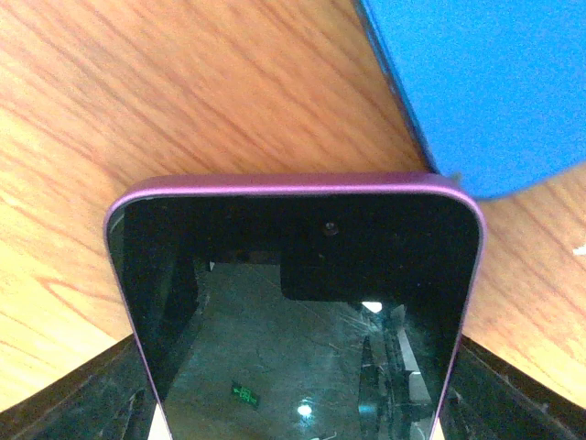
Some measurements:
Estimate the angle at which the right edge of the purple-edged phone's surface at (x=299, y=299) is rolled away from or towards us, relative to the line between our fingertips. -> towards by 2°
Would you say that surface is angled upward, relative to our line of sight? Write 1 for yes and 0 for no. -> 0
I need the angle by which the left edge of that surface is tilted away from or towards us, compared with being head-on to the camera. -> away by 2°
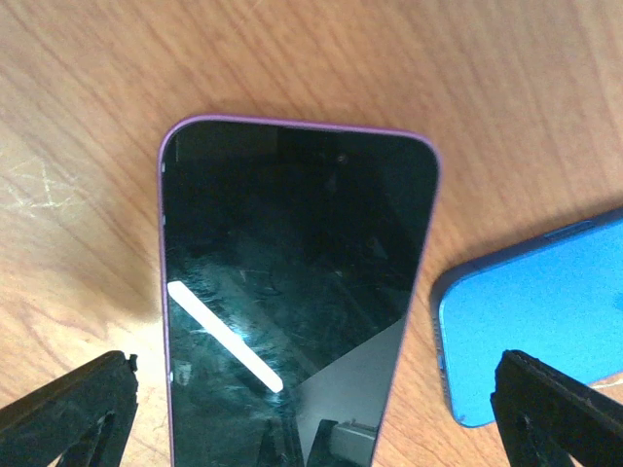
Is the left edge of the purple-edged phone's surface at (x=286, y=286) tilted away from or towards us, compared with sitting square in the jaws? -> towards
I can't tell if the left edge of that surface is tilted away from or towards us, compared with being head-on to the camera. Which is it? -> towards
